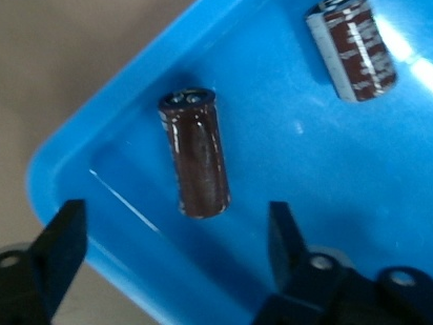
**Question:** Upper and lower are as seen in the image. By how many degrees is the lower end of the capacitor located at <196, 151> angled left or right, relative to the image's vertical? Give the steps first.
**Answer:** Ends: lower <211, 217>; upper <182, 89>
Result: 13° right

